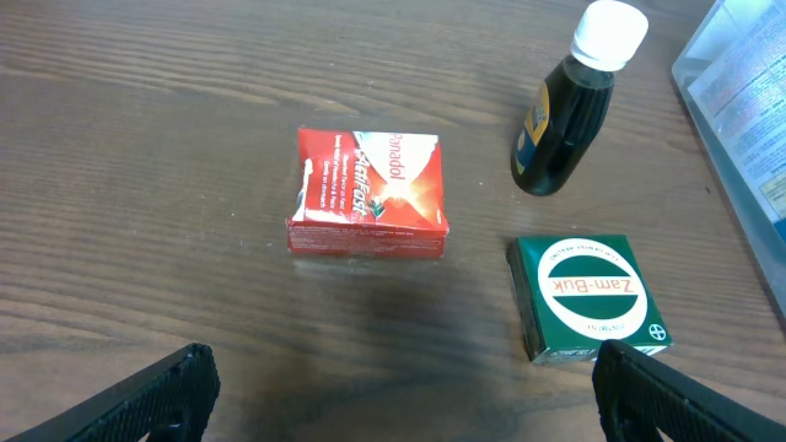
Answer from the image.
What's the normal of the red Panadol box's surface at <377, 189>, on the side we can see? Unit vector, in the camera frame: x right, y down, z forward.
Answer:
(0.13, -0.48, -0.87)
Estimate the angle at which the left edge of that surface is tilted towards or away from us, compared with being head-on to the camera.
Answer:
6° towards
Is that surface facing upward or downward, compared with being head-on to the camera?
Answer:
up
